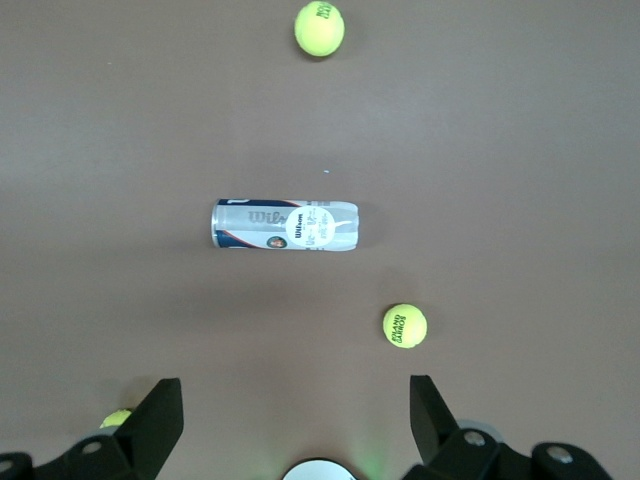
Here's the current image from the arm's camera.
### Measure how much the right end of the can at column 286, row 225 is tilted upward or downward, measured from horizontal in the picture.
2° downward.

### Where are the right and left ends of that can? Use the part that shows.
column 358, row 227 and column 211, row 223

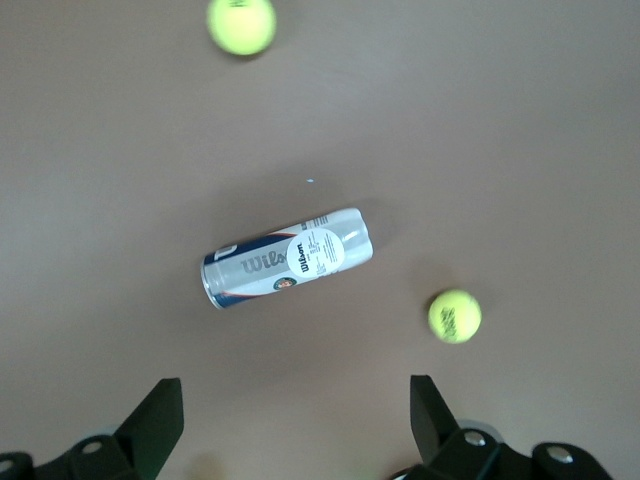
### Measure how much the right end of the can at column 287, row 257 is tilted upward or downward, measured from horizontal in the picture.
20° upward.

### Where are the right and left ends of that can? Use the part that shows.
column 367, row 229 and column 204, row 286

